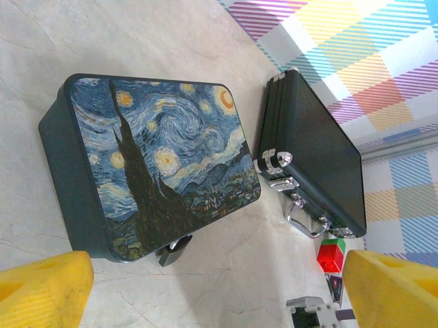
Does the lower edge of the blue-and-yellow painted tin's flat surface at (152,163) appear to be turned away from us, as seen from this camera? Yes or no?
No.

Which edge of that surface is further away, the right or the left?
Right.

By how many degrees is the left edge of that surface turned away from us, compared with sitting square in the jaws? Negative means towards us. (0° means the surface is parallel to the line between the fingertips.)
-45

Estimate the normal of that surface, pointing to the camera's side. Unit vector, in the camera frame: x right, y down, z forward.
x=0.71, y=-0.23, z=-0.67

